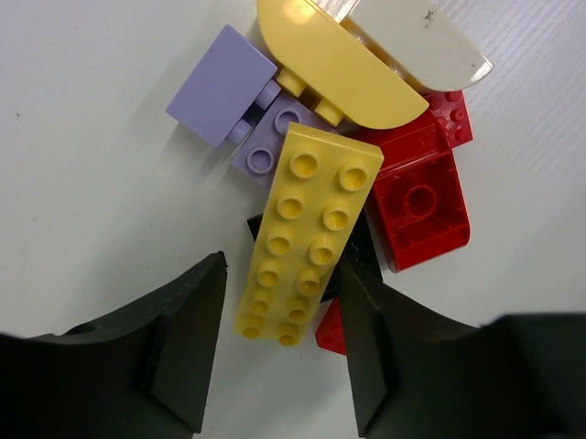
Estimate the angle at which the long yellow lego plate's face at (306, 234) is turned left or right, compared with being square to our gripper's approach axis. 0°.
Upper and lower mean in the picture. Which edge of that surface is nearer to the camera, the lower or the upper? Upper.
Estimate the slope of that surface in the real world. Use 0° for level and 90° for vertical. 11°.
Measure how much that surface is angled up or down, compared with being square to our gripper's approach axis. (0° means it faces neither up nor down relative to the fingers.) 22° up.
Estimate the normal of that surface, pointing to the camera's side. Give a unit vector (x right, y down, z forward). x=0.00, y=0.46, z=-0.89
